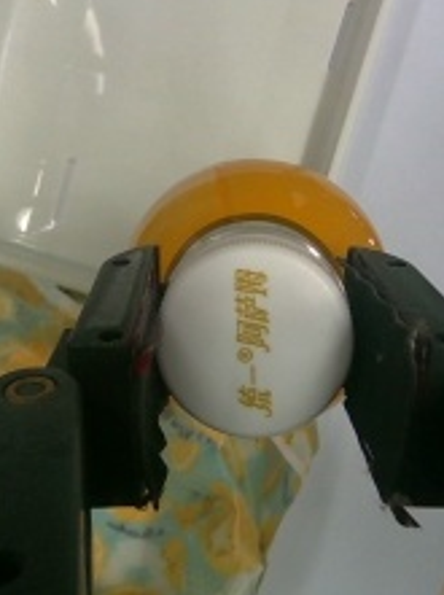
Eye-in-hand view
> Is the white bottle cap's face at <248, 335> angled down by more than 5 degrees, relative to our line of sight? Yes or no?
yes
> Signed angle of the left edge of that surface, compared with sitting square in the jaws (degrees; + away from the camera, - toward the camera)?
4
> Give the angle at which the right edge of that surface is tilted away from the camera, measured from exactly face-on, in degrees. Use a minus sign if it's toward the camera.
0
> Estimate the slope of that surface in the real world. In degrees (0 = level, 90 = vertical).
5 degrees
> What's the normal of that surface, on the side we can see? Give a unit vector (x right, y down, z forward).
x=-0.04, y=0.24, z=-0.97
